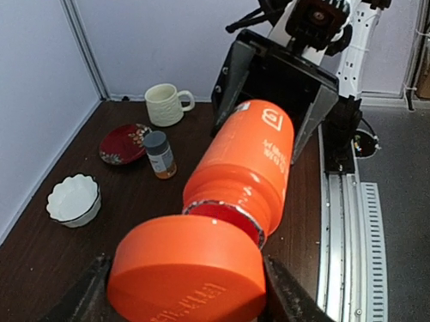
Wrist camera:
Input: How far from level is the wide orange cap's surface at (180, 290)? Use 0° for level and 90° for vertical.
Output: 72°
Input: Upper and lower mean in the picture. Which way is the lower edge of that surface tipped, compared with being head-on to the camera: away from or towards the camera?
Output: away from the camera
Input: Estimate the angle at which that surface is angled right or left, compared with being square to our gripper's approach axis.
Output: left by 3°
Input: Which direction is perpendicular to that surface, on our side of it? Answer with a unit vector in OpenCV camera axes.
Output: (0.04, 0.49, -0.87)
